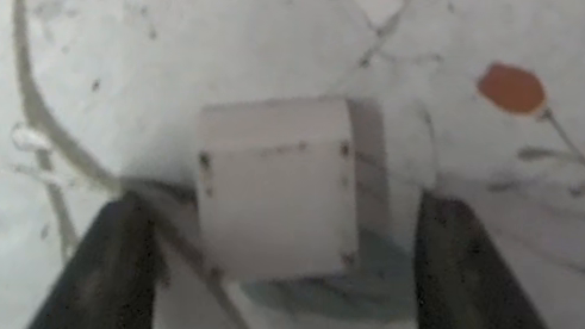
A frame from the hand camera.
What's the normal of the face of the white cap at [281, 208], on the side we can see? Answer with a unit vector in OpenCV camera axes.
[0.05, 0.52, -0.85]
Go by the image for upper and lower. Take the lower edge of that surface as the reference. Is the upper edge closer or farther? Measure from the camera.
closer
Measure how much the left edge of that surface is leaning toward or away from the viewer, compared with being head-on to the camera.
toward by 3 degrees
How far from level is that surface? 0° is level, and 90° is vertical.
3 degrees
